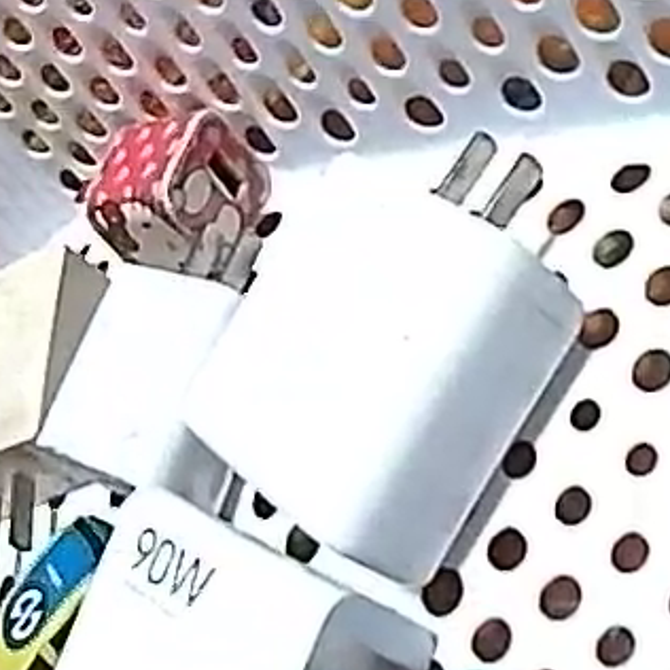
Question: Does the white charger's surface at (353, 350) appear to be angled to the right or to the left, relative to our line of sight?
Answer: Left

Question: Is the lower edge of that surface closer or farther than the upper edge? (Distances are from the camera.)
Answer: Closer

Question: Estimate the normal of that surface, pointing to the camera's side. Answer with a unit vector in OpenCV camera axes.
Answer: x=-0.59, y=-0.41, z=-0.70

